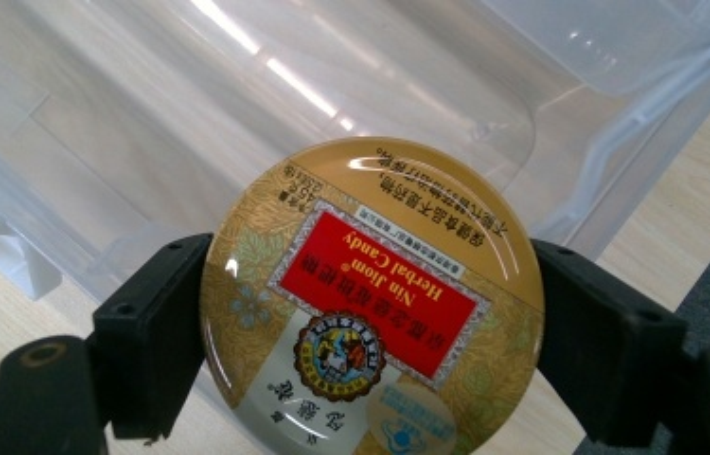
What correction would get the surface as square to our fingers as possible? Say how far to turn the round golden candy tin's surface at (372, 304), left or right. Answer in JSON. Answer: {"turn": "right", "degrees": 3}
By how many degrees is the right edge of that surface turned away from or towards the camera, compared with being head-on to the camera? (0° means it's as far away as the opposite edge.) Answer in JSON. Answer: {"direction": "away", "degrees": 5}
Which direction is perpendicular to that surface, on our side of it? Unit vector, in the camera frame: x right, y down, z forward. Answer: [0.04, -0.05, -1.00]
